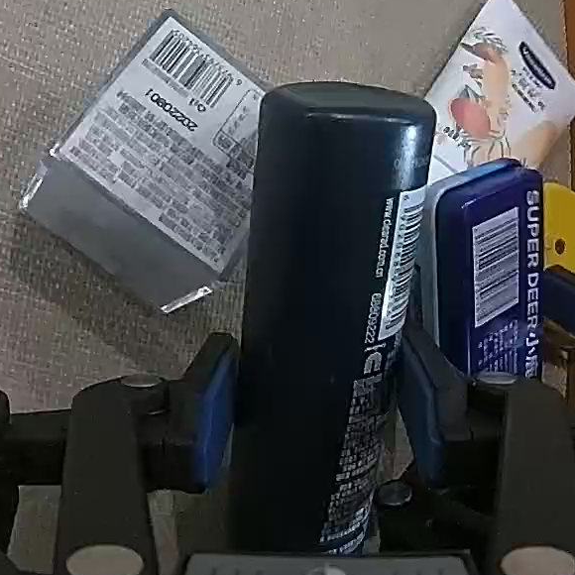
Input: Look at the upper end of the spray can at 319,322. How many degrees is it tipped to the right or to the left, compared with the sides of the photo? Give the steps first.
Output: Ends: upper 358,83; lower 281,559
Result: To the right by 9°.
